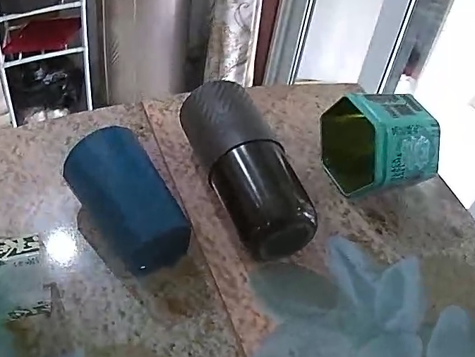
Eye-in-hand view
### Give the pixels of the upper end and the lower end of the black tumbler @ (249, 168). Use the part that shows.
(205, 83) and (291, 254)

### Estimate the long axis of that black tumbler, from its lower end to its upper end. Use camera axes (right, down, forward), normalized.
(-0.36, -0.76, 0.54)

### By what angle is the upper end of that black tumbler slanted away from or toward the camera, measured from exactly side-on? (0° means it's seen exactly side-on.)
35 degrees away from the camera

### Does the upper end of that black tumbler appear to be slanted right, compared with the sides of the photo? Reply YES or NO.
NO

